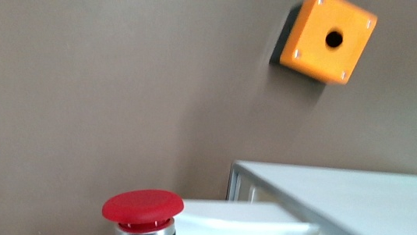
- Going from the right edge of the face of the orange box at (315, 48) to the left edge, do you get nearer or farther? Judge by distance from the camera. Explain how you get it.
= Normal (right, down, forward): (0.23, 0.10, -0.97)
Result: Nearer
